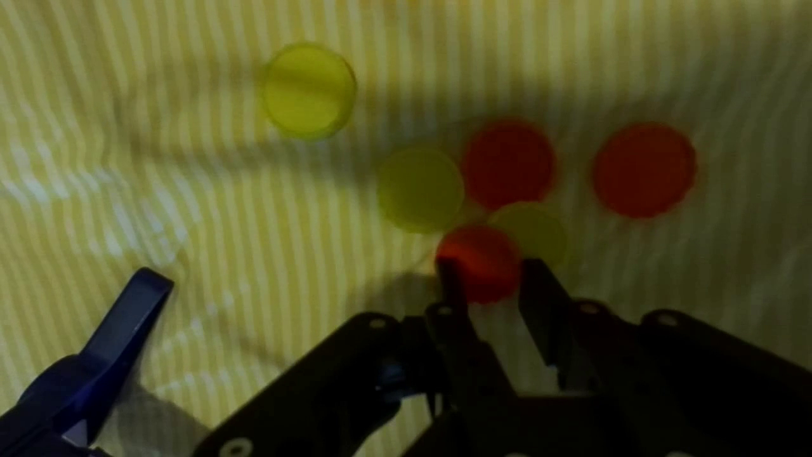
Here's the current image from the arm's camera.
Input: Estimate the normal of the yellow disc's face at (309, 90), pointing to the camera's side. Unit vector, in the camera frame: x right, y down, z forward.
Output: x=-0.09, y=0.05, z=-0.99
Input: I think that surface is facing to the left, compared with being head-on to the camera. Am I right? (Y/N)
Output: Y
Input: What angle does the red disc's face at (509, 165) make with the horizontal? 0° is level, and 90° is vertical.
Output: 1°
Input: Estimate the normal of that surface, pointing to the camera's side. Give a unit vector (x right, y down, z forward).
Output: x=-0.13, y=0.26, z=-0.96
